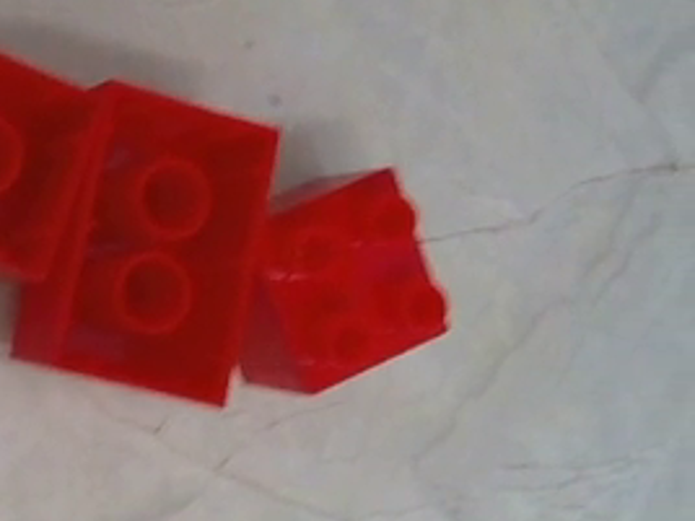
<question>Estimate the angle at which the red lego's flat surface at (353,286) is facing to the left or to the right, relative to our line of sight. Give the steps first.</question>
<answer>Normal (right, down, forward): x=0.58, y=0.02, z=-0.82
Result: 36 degrees right</answer>
